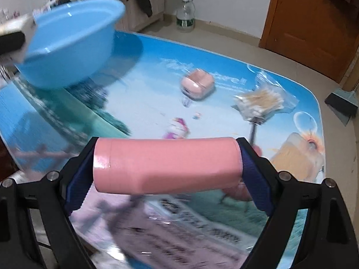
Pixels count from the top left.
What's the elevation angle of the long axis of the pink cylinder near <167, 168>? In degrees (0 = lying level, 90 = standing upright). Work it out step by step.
Ends: right <241, 160>; left <93, 167>
Axis, left to right (right, down, forward): x=0.98, y=-0.04, z=0.18
Up: x=0.06, y=-0.54, z=-0.84
Result: 4°
